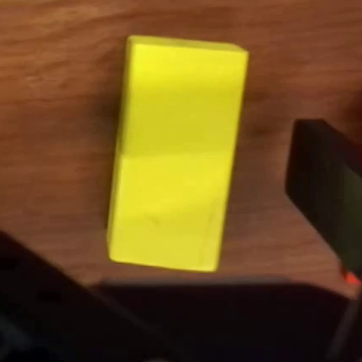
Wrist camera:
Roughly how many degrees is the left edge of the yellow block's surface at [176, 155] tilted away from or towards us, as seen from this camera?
towards us by 6 degrees
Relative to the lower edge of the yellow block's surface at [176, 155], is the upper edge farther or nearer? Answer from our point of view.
nearer
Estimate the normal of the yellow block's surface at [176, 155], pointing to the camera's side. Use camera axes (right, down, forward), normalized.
[0.11, 0.39, -0.91]
